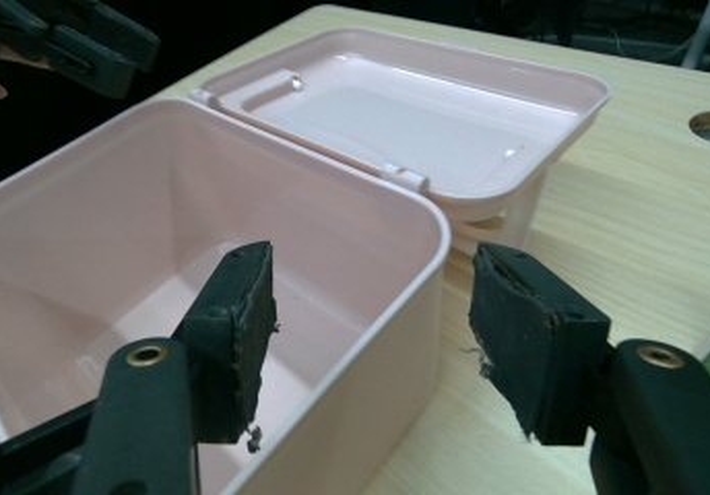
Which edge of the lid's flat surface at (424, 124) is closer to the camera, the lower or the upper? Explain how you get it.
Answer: Normal (right, down, forward): (-0.06, -0.72, -0.69)
Result: The lower edge
